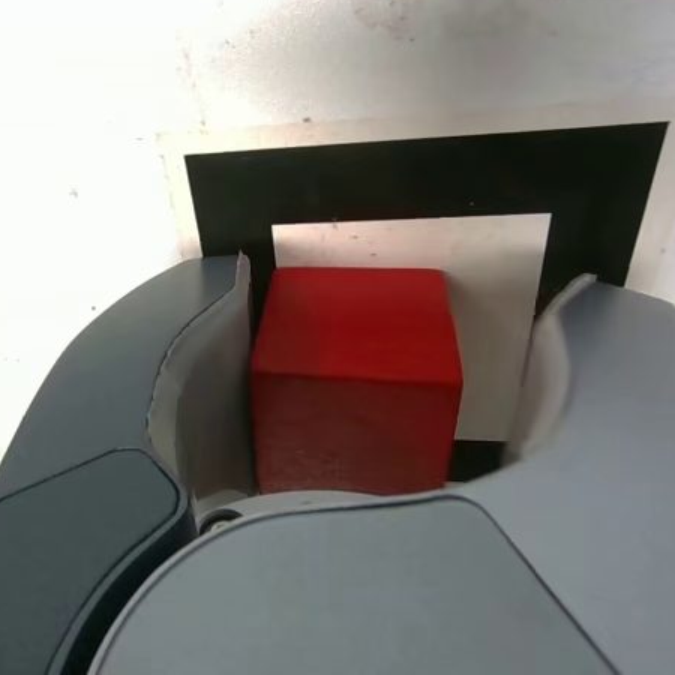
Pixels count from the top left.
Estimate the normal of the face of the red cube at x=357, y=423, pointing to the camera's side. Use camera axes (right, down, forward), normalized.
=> [-0.08, 0.55, -0.83]
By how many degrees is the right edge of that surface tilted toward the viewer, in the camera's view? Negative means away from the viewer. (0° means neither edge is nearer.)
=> 5
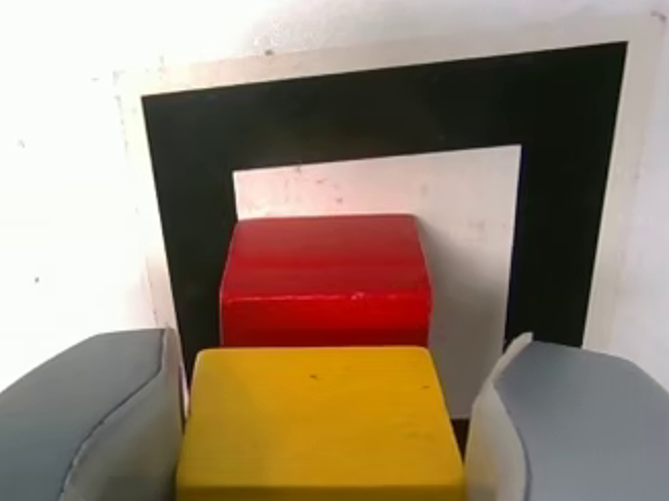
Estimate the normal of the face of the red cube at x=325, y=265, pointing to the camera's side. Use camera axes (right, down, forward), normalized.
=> [0.00, -0.91, -0.41]
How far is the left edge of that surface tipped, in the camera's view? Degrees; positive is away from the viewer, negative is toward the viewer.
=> 0
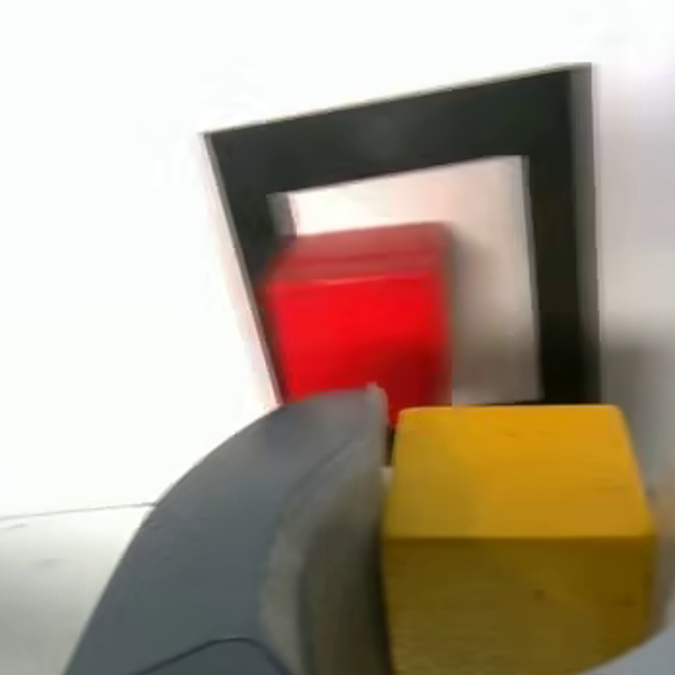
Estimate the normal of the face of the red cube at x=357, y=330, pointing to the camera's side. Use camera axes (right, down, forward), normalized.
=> [-0.10, 0.38, -0.92]
